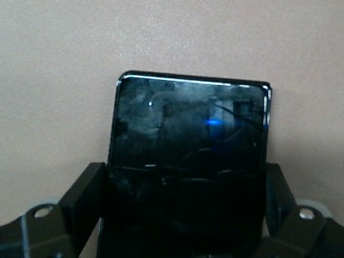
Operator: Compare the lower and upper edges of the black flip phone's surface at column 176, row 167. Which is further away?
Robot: Lower
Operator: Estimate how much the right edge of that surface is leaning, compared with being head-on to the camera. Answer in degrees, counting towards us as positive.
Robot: 7
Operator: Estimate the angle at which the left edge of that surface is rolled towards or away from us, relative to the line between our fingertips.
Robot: 2 deg away
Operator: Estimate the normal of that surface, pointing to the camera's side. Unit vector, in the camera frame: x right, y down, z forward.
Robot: (-0.14, 0.09, -0.99)
